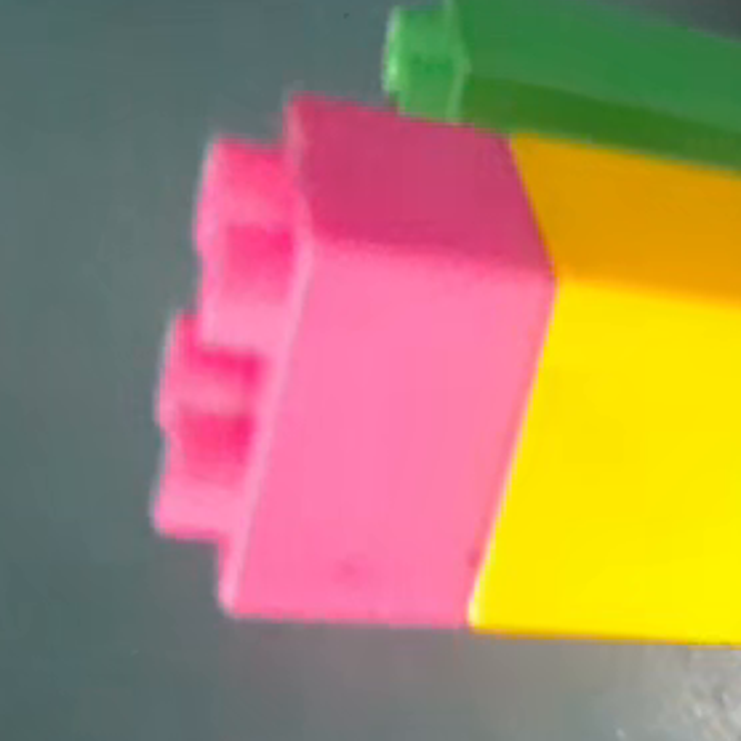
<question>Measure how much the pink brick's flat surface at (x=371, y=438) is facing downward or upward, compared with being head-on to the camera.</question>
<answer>30 degrees down</answer>
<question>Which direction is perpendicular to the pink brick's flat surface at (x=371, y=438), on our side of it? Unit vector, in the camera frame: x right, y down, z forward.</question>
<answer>[0.01, 0.48, -0.88]</answer>
